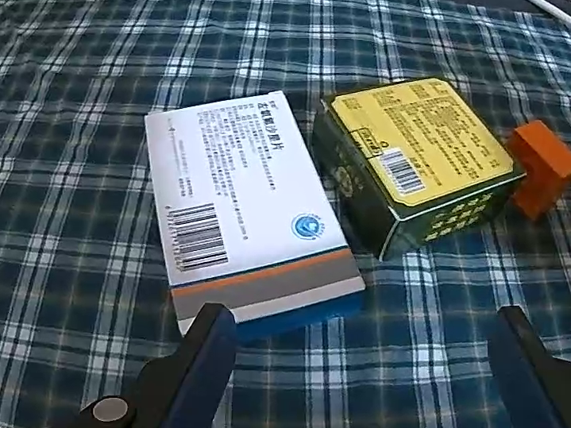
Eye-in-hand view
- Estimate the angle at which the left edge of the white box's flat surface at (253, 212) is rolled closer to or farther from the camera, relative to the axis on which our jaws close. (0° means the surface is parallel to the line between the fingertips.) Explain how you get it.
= Normal (right, down, forward): x=0.04, y=-0.57, z=-0.82
Line between the fingertips: x=0.99, y=0.01, z=-0.14
Result: Closer by 9°
